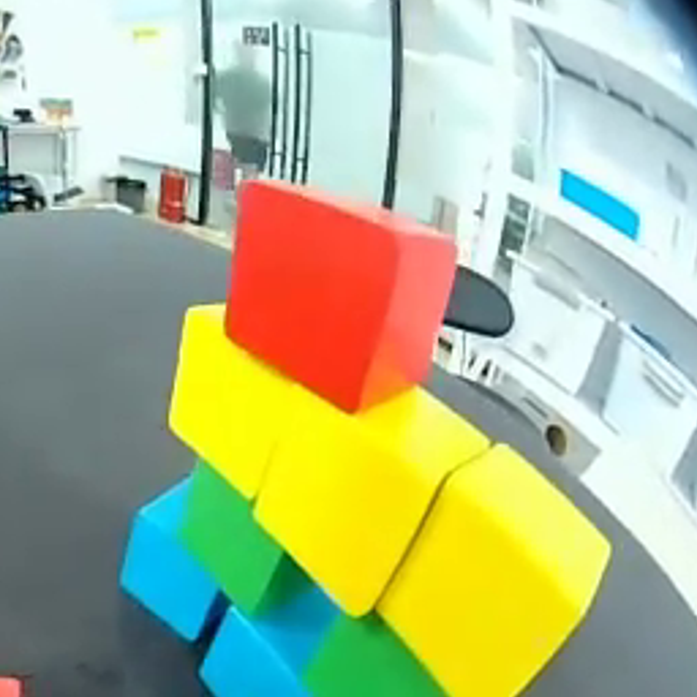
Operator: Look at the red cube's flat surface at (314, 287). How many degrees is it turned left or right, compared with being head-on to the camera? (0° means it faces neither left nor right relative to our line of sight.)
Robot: 31 degrees left
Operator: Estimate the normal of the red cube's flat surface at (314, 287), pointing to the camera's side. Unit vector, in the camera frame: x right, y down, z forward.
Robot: (-0.47, 0.10, -0.88)
